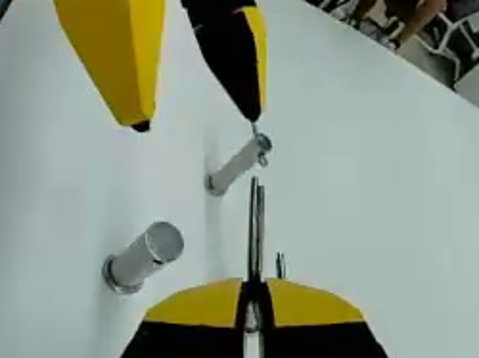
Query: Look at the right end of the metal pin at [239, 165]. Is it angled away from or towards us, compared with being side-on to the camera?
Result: Towards.
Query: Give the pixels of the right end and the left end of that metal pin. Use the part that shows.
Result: [268, 138] and [209, 192]
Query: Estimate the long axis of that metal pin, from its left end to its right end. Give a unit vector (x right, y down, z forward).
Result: [0.53, -0.46, -0.71]
